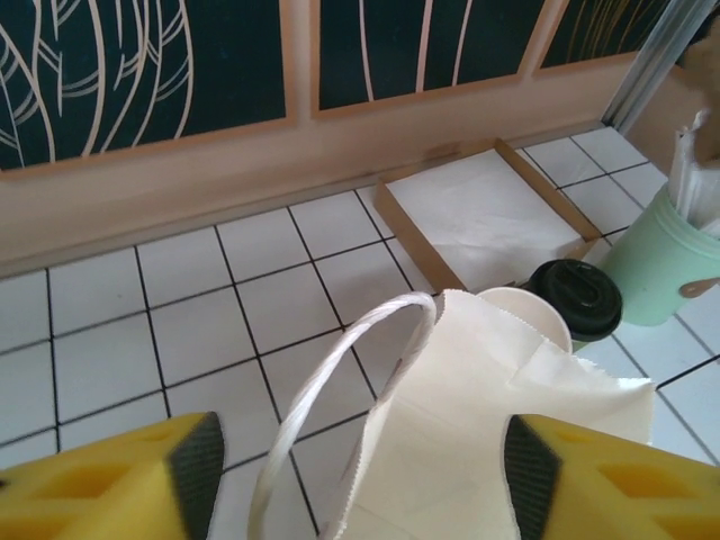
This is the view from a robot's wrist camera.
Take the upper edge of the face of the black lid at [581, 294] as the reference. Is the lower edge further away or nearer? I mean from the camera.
Nearer.
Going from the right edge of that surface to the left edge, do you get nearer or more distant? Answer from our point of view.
Nearer.
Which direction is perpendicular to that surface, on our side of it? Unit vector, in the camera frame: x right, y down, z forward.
x=0.10, y=-0.52, z=-0.85
